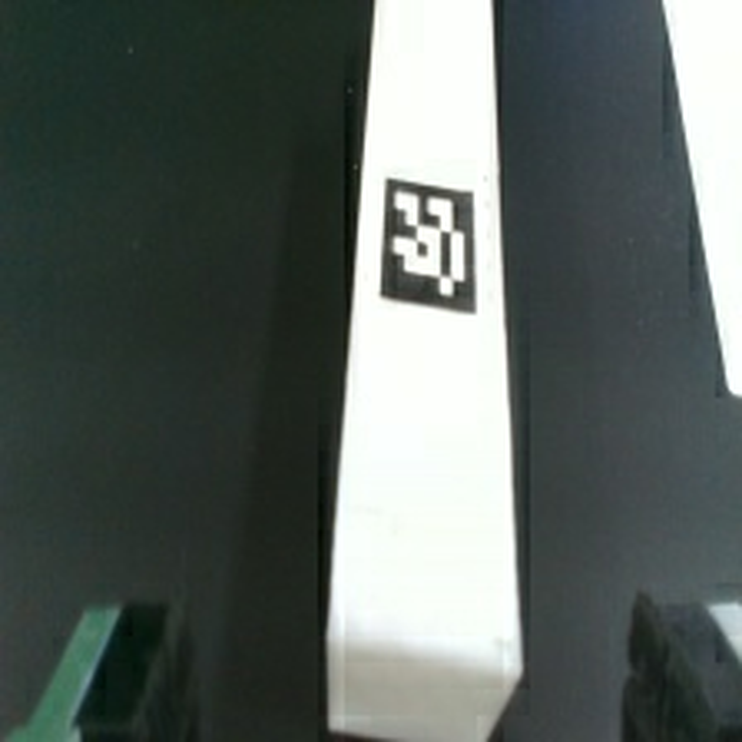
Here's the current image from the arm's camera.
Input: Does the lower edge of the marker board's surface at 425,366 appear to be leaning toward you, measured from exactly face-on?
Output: Yes.
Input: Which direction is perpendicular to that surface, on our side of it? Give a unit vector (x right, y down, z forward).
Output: (0.05, -0.58, -0.82)
